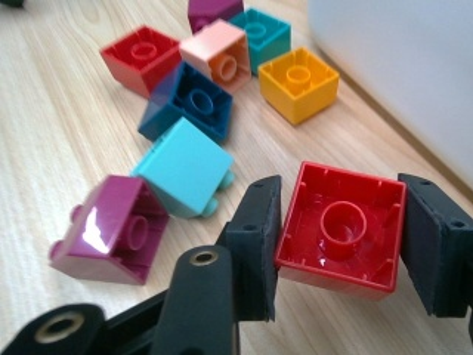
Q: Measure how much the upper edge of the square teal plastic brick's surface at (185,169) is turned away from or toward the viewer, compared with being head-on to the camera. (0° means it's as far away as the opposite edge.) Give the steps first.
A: Normal (right, down, forward): (0.50, -0.18, -0.85)
Result: 13 degrees away.
